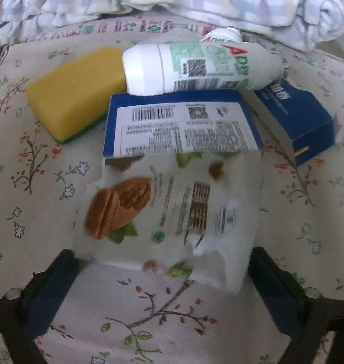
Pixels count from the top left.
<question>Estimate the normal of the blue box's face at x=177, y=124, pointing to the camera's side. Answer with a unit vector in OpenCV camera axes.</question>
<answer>x=0.03, y=-0.37, z=-0.93</answer>
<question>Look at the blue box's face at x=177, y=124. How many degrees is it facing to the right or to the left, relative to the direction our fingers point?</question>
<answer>1° left.</answer>
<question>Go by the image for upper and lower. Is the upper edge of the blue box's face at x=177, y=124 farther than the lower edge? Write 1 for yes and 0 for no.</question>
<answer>1</answer>
